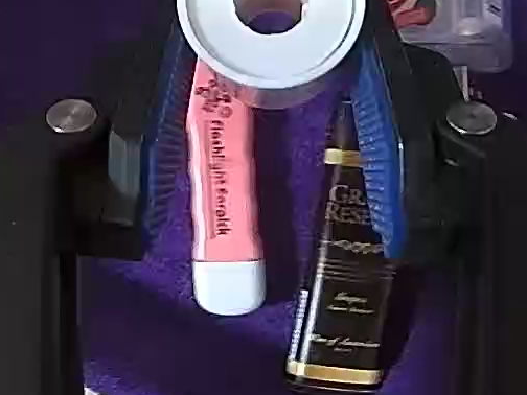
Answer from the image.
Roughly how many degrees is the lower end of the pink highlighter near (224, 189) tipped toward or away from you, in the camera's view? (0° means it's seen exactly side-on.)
0 degrees
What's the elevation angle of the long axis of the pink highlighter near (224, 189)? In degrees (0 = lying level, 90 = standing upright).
1 degree
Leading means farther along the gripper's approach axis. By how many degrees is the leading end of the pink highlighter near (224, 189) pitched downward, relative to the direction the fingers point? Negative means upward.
-44
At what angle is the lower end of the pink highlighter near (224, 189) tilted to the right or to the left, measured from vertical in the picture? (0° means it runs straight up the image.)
to the right by 4 degrees
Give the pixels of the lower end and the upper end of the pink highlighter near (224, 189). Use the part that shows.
(233, 314) and (216, 61)
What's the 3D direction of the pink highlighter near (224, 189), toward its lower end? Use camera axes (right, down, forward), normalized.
x=0.07, y=1.00, z=0.02
